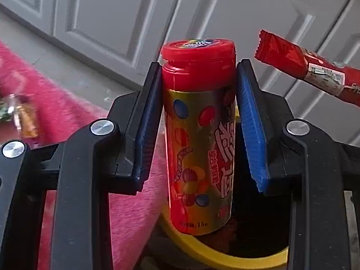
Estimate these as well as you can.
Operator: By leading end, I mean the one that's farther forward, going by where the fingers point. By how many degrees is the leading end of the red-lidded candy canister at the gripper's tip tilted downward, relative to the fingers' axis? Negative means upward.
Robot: -74
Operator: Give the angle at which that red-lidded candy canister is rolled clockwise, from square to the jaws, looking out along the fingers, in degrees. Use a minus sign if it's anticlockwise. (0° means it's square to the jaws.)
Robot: -1
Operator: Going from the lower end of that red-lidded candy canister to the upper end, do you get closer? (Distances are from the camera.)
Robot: Yes.
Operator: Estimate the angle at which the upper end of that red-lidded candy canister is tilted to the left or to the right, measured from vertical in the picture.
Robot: 1 degree to the left.
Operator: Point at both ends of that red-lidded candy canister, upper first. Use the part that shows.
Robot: <200, 39> and <202, 236>
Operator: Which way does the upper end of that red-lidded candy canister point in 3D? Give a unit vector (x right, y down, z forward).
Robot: (-0.03, -0.90, -0.43)
